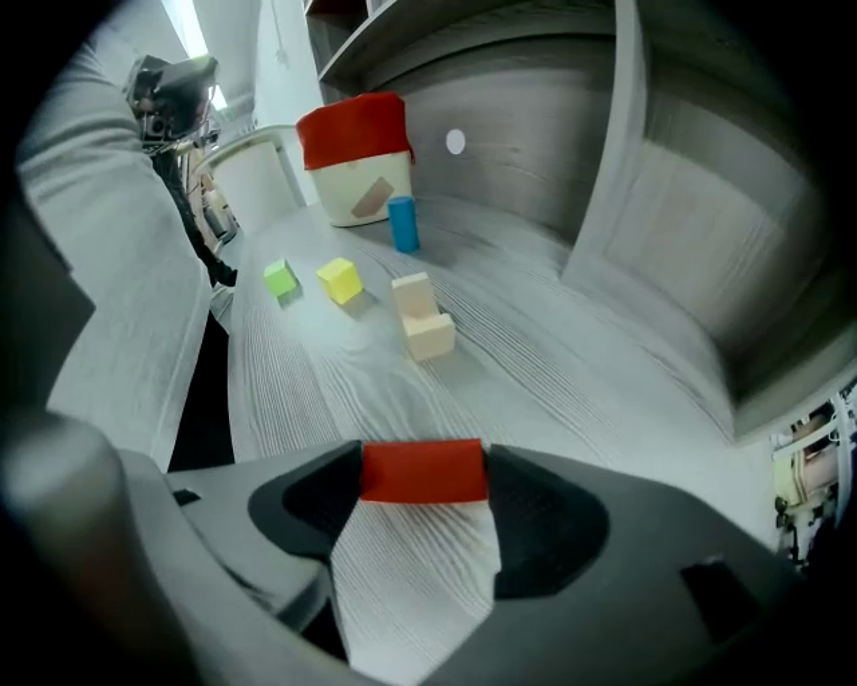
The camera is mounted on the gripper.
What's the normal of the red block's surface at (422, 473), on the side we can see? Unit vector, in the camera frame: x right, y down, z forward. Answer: x=-0.08, y=-0.49, z=-0.87
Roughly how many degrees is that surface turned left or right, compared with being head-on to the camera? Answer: 6° left
